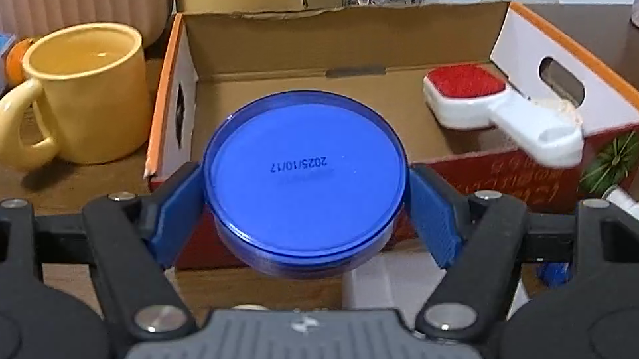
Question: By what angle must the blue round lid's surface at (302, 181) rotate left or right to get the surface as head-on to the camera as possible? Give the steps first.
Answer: Normal (right, down, forward): x=-0.02, y=-0.59, z=-0.81
Result: turn it 3° right

